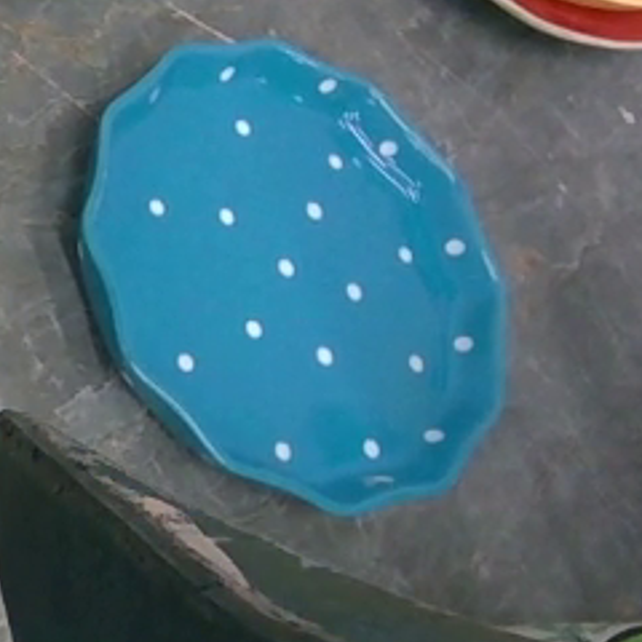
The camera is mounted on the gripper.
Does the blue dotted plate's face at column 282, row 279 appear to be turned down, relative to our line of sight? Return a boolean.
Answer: False
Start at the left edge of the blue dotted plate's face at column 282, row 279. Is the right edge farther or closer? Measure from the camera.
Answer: Farther.
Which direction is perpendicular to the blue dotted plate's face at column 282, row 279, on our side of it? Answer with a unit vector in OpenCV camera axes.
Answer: (0.68, -0.28, -0.68)
